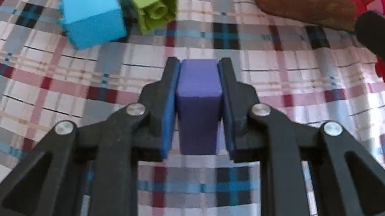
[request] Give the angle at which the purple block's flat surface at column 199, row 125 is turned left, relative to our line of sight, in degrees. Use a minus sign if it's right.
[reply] -3
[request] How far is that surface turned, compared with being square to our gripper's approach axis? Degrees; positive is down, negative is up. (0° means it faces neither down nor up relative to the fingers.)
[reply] 4
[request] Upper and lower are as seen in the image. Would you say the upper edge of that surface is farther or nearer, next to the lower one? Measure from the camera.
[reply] nearer
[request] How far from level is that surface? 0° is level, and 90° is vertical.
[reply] 62 degrees
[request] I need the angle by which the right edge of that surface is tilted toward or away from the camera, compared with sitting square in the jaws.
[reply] 1 degree away from the camera
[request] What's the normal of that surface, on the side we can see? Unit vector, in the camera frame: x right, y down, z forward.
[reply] x=0.01, y=0.69, z=-0.72
